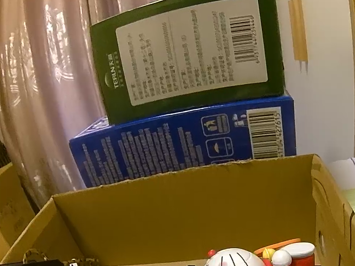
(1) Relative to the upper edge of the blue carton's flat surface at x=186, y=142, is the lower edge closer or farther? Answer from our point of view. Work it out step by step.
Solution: Normal (right, down, forward): (-0.25, 0.32, -0.92)
Result: farther
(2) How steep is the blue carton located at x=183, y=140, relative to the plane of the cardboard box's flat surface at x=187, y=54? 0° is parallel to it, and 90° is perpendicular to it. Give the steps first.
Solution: Ends: right x=295, y=123; left x=73, y=166
Axis, left to right (right, down, forward): (0.93, -0.18, -0.31)
Other normal: (-0.24, 0.33, -0.91)
Result: 0 deg
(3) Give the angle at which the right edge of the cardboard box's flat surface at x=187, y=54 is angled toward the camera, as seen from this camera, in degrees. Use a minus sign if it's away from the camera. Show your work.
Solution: Normal (right, down, forward): (-0.24, 0.33, -0.91)
Result: 13
